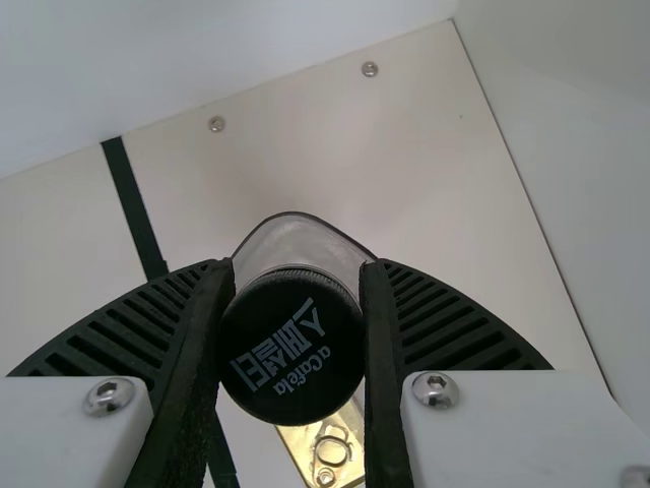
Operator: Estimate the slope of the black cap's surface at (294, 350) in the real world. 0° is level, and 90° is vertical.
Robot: 12 degrees.
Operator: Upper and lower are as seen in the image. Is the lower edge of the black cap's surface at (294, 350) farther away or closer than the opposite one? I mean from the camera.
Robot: Farther away.
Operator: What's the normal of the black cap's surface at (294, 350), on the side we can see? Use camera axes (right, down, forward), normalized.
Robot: x=0.00, y=0.12, z=-0.99
